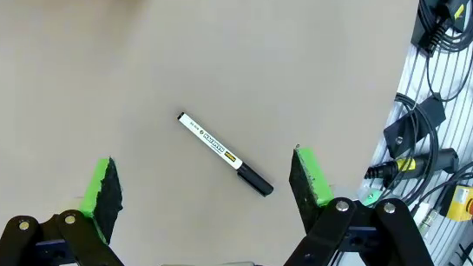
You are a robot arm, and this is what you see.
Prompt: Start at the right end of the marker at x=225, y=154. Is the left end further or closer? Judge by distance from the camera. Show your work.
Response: Ends: left x=180, y=114; right x=270, y=193
Axis, right to left (right, down, forward): [-0.73, -0.66, -0.18]
Result: Closer

